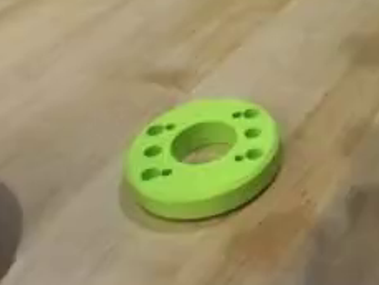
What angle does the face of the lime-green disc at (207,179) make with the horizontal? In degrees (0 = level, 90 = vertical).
0°
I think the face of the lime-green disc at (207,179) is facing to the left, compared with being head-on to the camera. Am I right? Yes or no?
Yes
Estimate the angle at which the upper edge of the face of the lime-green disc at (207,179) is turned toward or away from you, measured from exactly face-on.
Away from me by 44°
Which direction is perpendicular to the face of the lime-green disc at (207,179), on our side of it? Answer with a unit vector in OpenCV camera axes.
x=-0.21, y=-0.72, z=-0.66
